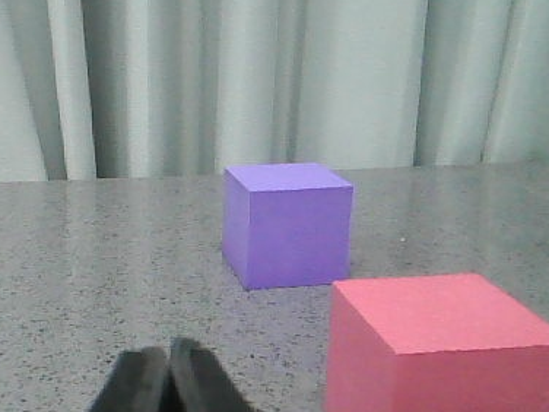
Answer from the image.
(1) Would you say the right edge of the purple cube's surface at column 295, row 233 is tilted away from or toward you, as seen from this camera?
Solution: away
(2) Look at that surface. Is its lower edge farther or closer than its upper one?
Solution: farther
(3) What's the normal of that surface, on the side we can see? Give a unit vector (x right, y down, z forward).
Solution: [0.29, 0.30, -0.91]
